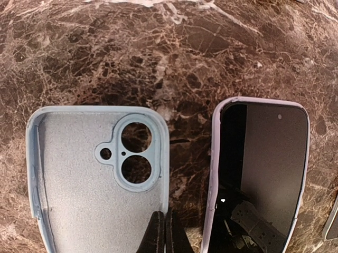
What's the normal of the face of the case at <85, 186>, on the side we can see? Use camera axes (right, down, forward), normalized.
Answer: x=0.06, y=-0.02, z=-1.00
